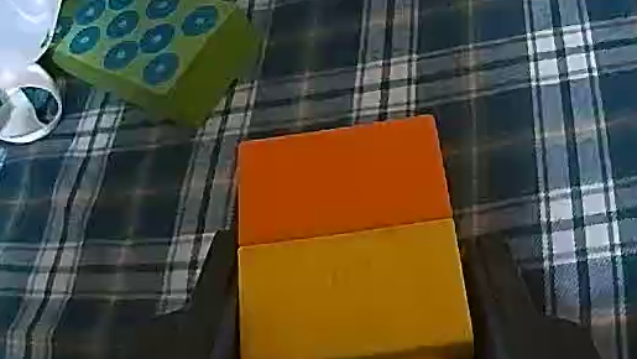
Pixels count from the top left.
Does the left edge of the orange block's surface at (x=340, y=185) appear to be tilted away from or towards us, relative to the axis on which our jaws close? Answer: Away.
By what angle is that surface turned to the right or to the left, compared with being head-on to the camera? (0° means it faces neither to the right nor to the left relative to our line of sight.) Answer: 12 deg left.
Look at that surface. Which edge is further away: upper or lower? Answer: Upper.
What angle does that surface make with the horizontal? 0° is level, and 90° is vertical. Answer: 9 deg.
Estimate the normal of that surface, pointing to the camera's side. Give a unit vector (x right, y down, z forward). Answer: [-0.20, -0.52, -0.83]
